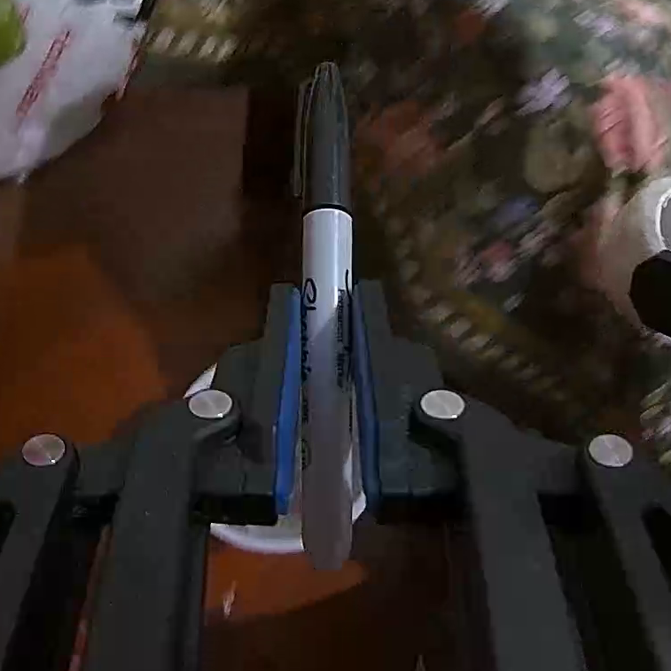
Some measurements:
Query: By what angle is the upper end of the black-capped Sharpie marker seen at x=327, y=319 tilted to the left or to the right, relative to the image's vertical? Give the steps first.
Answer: Ends: upper x=323, y=64; lower x=333, y=570
Result: to the left by 1°
